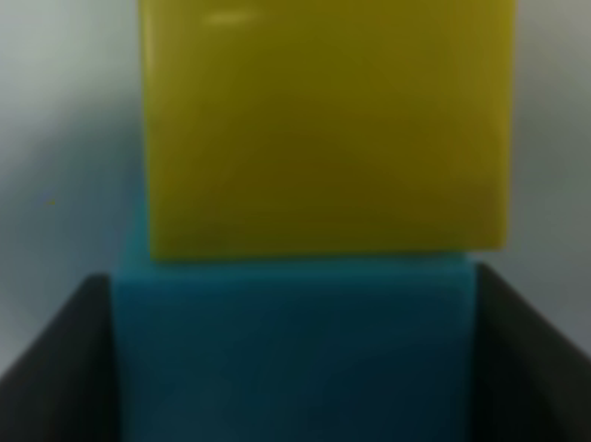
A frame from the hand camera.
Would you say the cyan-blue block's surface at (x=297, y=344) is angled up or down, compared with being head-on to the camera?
Down.

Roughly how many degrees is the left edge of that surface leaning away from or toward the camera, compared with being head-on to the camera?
4 degrees toward.

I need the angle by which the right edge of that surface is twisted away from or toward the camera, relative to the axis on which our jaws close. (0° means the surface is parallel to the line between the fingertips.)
1 degree toward.

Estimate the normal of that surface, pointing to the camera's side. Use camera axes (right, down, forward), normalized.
[0.07, 0.34, -0.94]

